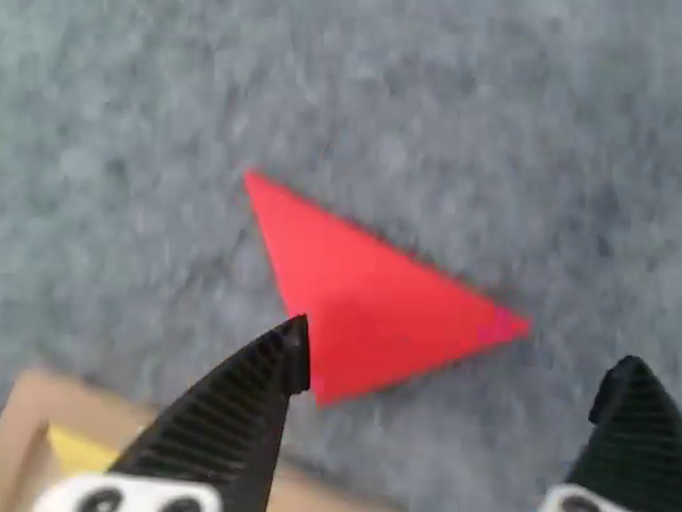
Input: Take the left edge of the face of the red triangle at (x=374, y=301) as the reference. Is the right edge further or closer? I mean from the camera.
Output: Further.
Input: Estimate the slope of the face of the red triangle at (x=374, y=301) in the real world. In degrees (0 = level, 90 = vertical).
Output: 1°.
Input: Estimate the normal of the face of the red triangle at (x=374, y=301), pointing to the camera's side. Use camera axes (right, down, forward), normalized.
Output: [0.07, 0.03, -1.00]
